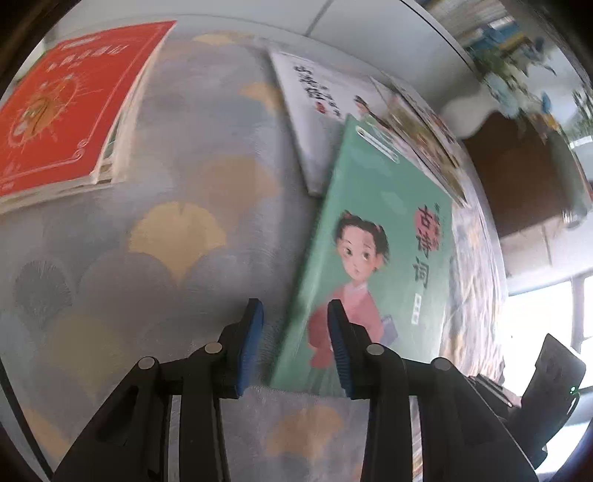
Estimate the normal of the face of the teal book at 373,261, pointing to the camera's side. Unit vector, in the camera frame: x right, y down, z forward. x=0.38, y=-0.28, z=-0.88
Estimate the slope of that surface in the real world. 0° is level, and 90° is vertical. 2°
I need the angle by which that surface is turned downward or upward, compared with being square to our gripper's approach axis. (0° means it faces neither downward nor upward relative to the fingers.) up by 31°
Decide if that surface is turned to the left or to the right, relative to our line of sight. right
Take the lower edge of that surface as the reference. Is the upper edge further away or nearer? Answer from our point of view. further away
